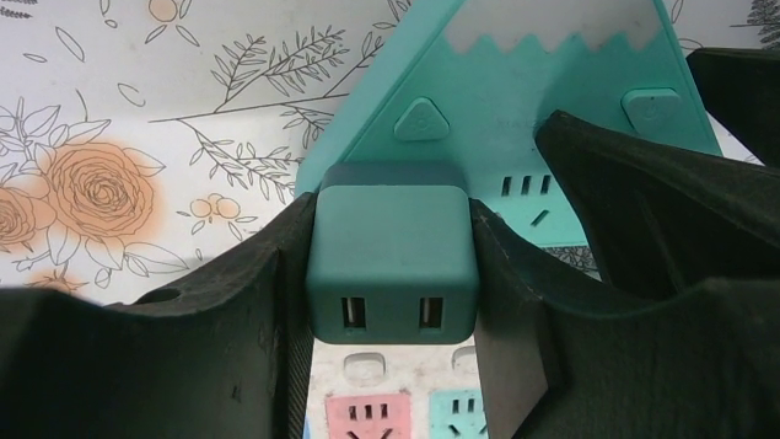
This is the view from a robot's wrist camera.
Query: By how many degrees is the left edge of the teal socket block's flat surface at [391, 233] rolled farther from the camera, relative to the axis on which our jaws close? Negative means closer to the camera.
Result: 0
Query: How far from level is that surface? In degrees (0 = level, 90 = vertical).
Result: 74 degrees
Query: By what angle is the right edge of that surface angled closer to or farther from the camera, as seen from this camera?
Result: Closer by 1 degree
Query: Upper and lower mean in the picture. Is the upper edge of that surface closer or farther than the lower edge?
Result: Farther
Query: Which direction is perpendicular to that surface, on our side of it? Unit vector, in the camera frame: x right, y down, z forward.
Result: (-0.02, -0.68, -0.73)
